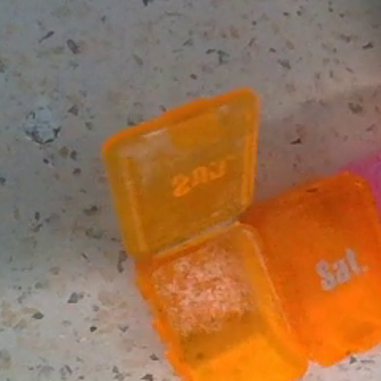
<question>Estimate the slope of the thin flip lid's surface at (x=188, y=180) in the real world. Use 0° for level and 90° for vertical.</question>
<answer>24°</answer>
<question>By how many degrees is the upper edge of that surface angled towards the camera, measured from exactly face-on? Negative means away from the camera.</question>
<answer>24</answer>
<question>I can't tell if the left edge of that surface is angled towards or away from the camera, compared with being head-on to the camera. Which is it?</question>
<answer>towards</answer>
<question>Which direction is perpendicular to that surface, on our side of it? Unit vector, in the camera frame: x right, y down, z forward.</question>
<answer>x=0.35, y=0.40, z=-0.85</answer>
